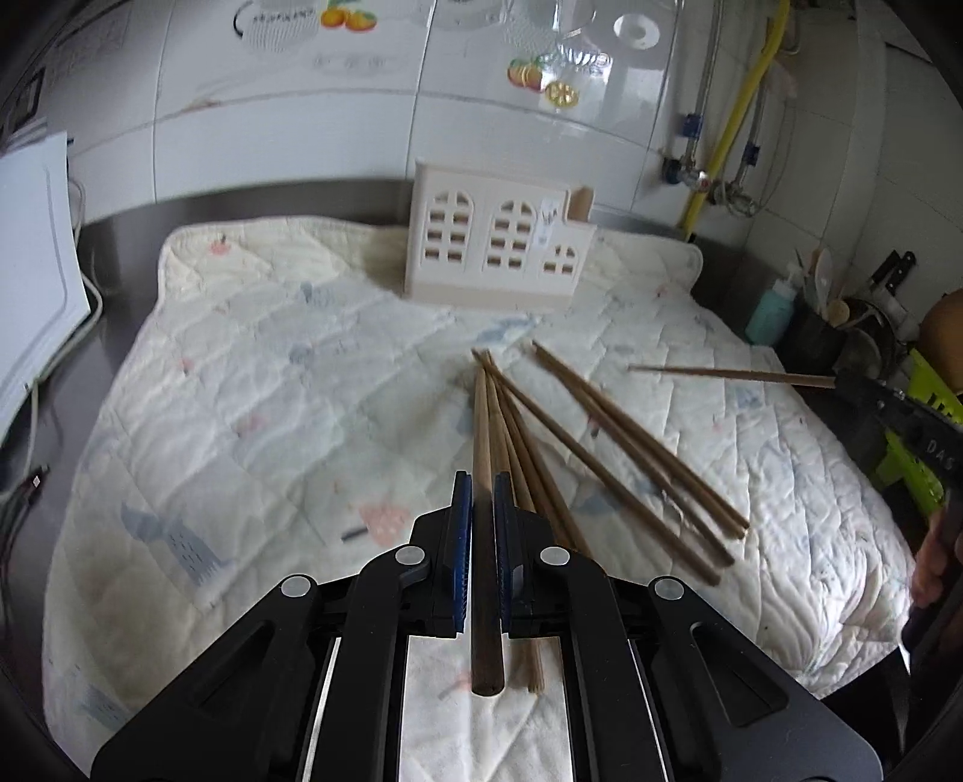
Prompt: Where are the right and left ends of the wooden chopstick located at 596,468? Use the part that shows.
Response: 716,585 and 472,350

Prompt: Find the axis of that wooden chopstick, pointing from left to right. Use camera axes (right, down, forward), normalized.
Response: x=0.58, y=0.60, z=-0.55

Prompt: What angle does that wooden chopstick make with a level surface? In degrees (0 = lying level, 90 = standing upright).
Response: 1°.

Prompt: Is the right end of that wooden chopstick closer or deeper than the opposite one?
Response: Closer.

